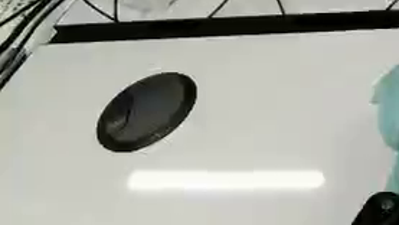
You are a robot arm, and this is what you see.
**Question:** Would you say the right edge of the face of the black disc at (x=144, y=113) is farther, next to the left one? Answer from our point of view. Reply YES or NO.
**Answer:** NO

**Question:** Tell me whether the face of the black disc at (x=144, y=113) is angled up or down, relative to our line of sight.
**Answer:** Up.

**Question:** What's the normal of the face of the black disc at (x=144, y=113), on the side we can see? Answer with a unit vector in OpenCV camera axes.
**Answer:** (-0.49, -0.53, -0.69)

